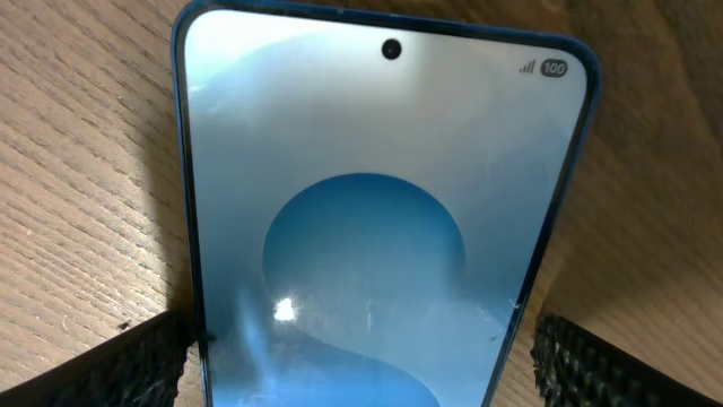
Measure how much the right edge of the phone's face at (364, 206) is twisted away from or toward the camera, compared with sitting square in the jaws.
1 deg away
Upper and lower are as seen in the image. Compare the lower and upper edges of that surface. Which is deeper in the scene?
lower
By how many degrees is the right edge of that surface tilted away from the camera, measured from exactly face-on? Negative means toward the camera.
1
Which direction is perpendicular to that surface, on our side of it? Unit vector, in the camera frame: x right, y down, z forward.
(0.00, 0.38, -0.92)
